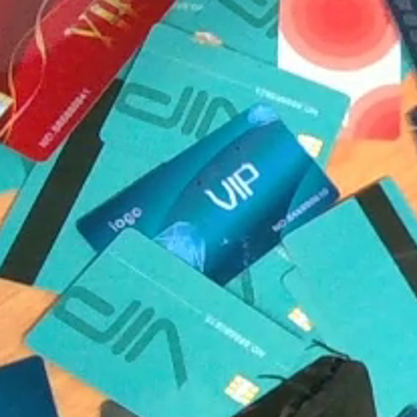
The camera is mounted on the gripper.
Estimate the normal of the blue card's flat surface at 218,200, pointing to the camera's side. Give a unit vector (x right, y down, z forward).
x=-0.05, y=-0.10, z=-0.99

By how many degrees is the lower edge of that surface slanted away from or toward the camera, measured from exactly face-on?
6° toward the camera

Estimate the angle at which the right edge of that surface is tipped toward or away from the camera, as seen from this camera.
2° toward the camera

